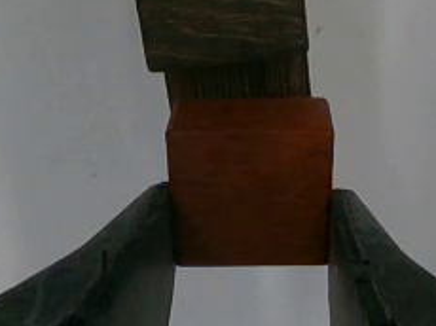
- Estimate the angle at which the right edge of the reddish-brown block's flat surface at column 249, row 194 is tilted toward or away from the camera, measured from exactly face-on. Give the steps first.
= Normal (right, down, forward): (-0.04, 0.44, -0.89)
Result: 0°
